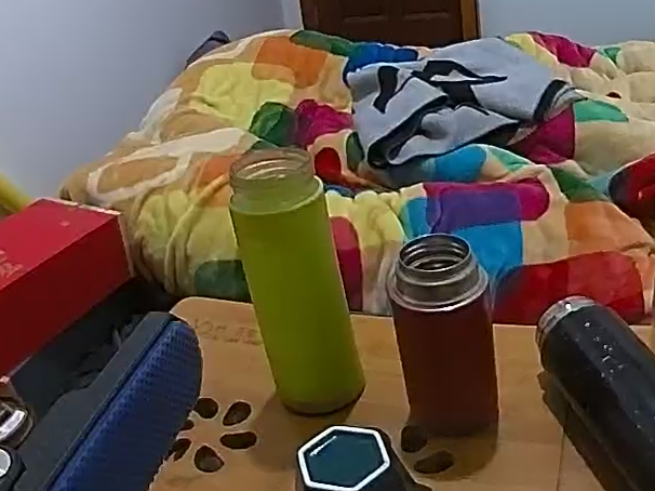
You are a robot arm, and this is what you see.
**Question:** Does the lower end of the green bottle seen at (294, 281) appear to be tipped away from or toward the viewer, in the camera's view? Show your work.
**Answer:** Ends: lower (330, 412); upper (263, 148)
Axis, upper to lower (right, down, forward): [0.18, 0.88, 0.45]
Result: away

